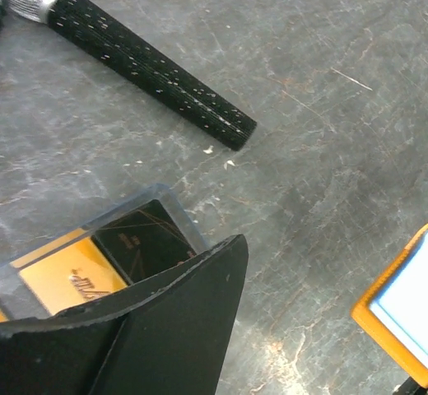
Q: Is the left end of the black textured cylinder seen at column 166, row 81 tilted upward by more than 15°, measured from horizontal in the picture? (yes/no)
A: yes
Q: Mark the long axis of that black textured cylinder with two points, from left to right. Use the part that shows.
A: column 54, row 4 and column 248, row 138
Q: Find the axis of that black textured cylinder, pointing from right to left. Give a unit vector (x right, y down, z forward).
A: x=-0.84, y=-0.53, z=-0.11
